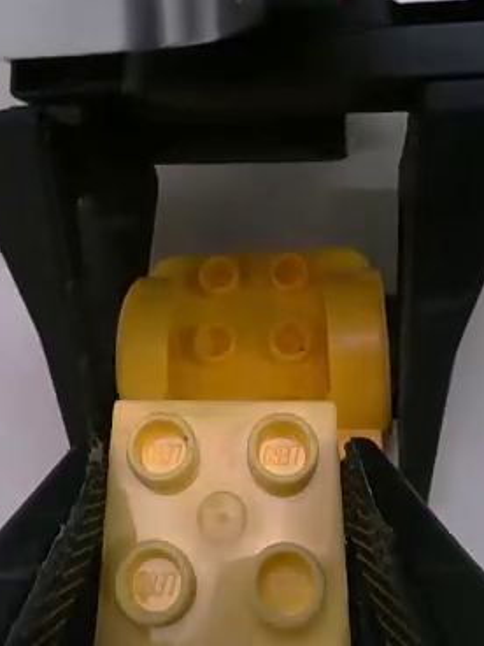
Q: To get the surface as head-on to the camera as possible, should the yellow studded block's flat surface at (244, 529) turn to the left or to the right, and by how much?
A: Turn it 2 degrees right.
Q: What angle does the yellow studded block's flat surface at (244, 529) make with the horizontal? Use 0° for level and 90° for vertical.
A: 7 degrees.
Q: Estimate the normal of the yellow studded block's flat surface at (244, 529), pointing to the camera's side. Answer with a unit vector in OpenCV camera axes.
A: x=-0.03, y=-0.40, z=-0.92
